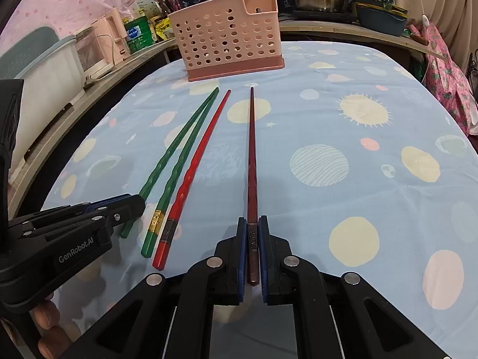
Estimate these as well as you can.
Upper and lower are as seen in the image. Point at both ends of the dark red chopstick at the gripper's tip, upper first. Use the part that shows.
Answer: [251, 87] and [253, 285]
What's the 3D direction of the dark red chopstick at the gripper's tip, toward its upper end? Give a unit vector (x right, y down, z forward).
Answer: [0.04, -0.76, 0.65]
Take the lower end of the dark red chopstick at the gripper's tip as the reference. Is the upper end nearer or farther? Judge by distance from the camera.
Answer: Farther
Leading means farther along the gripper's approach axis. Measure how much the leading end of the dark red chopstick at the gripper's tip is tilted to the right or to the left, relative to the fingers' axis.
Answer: 1° left
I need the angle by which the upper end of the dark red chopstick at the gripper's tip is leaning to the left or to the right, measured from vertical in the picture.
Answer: 0°
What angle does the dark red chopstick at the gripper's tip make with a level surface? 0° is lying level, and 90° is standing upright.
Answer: 2°
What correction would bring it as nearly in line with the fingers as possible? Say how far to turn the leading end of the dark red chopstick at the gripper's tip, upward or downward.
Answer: Turn it 34° down
